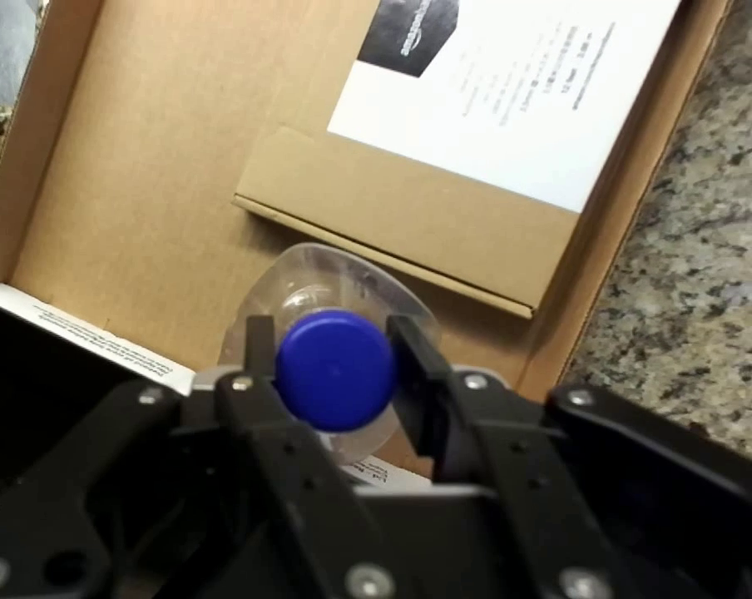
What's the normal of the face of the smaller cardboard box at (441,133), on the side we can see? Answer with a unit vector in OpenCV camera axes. (-0.09, -0.03, -1.00)
